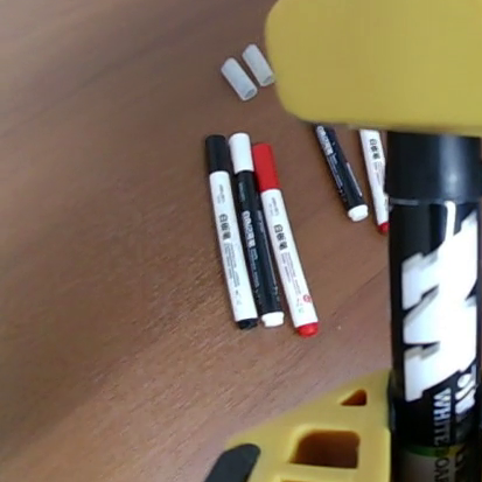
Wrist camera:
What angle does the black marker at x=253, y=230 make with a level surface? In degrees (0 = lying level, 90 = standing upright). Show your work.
Ends: upper x=239, y=133; lower x=273, y=326
Axis, lower to upper (right, down, forward): (-0.15, -0.94, 0.32)
Up: (0.09, -0.34, -0.94)
Result: 0°.
